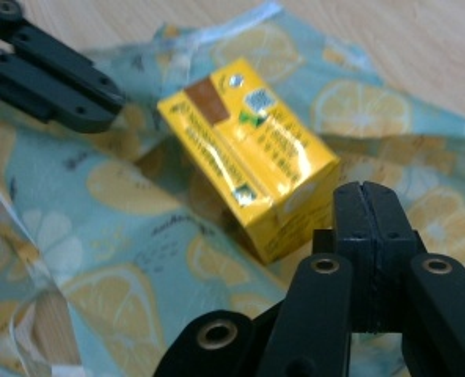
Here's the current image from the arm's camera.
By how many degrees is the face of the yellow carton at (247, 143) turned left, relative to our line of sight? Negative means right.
12
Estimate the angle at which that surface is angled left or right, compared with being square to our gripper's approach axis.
2 deg right.
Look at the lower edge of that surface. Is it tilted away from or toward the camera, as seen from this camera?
Toward the camera.
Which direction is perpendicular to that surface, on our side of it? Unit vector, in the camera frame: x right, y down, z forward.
(-0.22, -0.41, -0.88)
